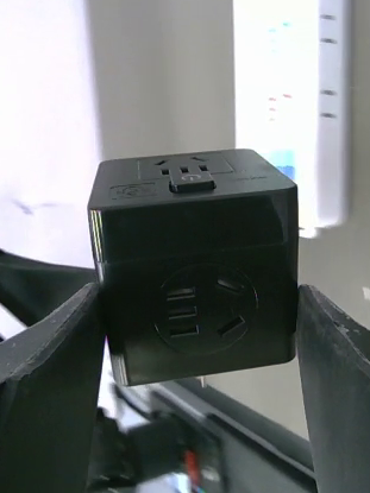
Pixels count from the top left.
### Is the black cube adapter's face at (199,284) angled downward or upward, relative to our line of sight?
Downward

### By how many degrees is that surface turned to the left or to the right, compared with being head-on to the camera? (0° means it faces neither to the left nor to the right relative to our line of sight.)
7 degrees to the right

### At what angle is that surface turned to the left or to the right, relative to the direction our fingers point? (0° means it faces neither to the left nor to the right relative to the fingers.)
10 degrees to the right

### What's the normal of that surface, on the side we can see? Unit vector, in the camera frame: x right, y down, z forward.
(0.09, 0.30, -0.95)

